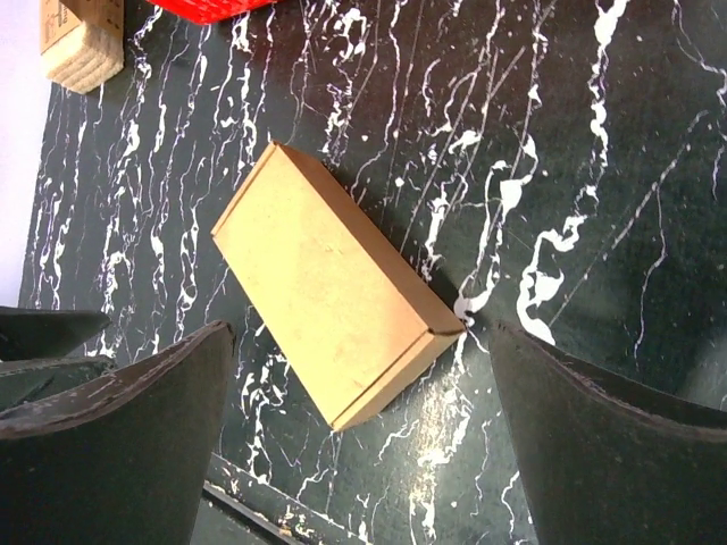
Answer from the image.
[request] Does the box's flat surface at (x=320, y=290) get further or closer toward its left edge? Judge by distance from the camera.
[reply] Further.
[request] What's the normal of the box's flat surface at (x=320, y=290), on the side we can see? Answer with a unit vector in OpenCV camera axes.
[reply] [-0.54, -0.08, -0.84]
